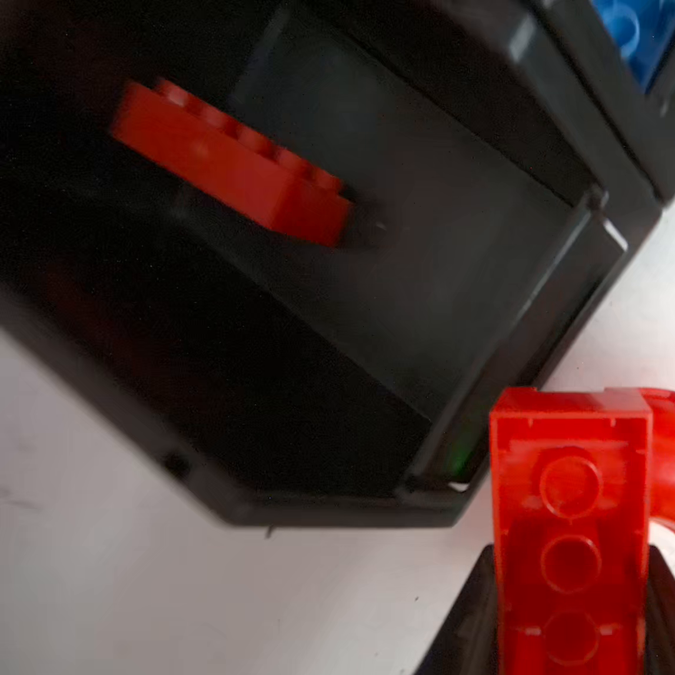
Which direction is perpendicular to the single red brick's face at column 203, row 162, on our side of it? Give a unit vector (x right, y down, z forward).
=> x=-0.56, y=0.07, z=-0.82
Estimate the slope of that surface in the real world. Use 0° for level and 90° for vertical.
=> 2°
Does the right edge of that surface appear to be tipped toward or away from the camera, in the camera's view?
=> Toward
